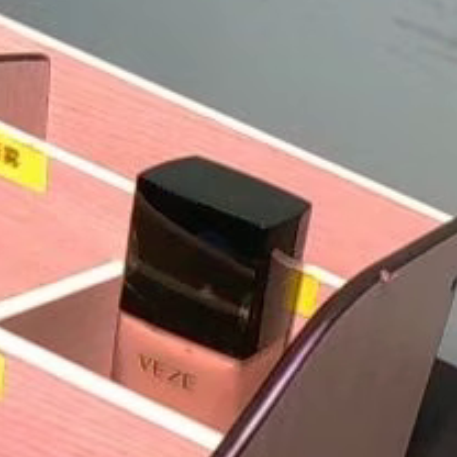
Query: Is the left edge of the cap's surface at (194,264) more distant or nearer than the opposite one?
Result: More distant.
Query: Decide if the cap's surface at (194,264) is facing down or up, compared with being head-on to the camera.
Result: Down.
